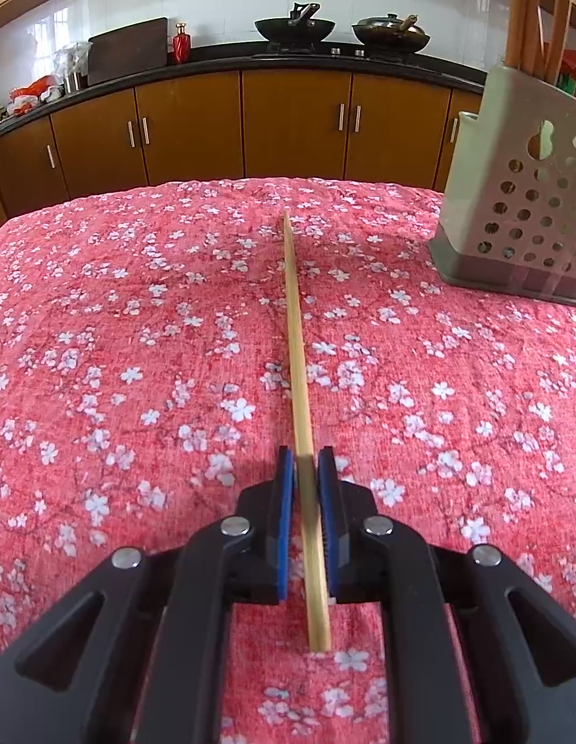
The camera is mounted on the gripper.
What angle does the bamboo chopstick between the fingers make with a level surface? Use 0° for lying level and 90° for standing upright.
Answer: 0°
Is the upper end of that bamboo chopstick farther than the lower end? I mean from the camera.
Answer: yes
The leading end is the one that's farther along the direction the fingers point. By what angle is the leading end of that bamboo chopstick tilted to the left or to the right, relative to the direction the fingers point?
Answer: 5° left
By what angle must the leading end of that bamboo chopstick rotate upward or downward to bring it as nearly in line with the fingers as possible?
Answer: turn it 36° down
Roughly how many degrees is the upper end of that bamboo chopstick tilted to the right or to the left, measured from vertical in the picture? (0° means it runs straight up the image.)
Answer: 5° left
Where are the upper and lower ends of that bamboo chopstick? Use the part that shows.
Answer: (x=286, y=209) and (x=321, y=651)
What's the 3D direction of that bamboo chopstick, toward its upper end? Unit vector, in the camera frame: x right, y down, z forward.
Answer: (-0.04, -0.78, 0.63)
